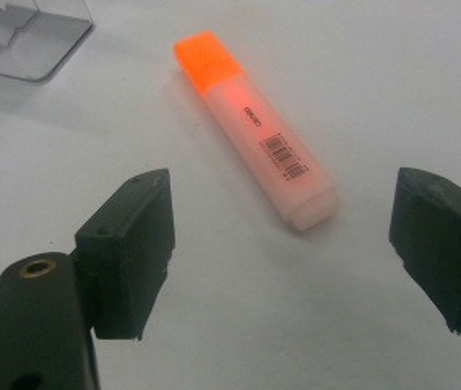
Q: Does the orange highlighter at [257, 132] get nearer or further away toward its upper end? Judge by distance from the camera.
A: further away
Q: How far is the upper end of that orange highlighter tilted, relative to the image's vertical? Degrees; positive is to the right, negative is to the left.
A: -36
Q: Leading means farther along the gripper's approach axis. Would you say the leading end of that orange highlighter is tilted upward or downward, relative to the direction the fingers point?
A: up
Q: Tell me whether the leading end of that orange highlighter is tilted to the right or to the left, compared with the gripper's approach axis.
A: left
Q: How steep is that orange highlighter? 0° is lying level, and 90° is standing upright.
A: 1°
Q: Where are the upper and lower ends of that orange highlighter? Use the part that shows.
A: [186, 35] and [323, 221]
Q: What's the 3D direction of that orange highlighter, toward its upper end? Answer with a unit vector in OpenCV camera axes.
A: [-0.46, -0.75, 0.48]
